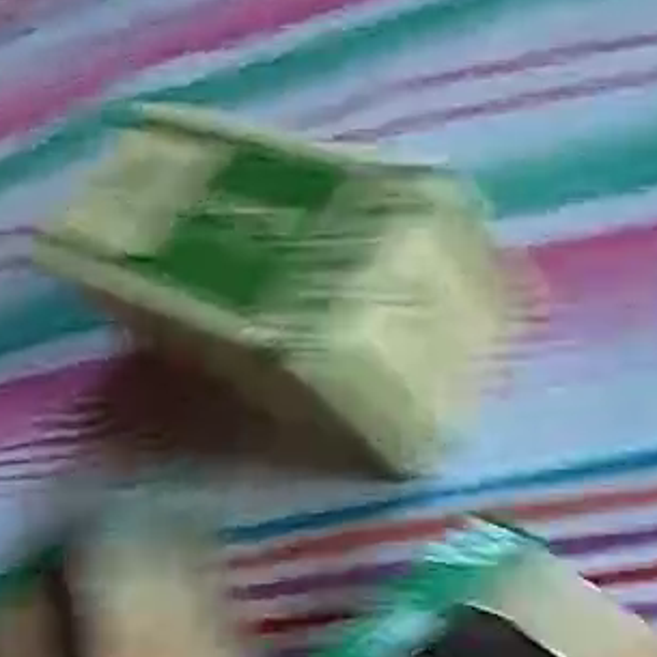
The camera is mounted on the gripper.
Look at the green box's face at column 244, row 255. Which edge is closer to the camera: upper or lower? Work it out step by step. Normal (right, down, forward): [-0.52, -0.51, -0.69]
Result: the lower edge
